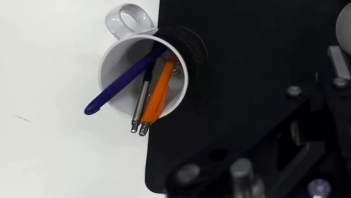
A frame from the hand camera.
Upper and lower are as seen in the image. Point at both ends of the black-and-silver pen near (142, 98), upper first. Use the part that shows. (151, 65) and (133, 132)
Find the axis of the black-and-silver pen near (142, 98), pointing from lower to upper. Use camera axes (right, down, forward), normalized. x=0.11, y=-0.82, z=0.55
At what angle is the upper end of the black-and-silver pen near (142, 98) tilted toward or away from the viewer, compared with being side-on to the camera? away by 33°
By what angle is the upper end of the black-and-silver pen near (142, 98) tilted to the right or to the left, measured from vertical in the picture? right by 15°
